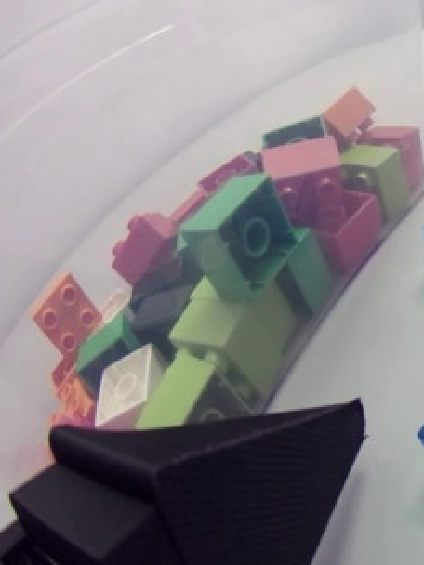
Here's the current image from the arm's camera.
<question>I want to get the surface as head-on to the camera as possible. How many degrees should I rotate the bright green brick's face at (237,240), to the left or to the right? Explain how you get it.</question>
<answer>Normal (right, down, forward): (0.62, 0.19, -0.76)
Result: Turn it left by 42°.</answer>
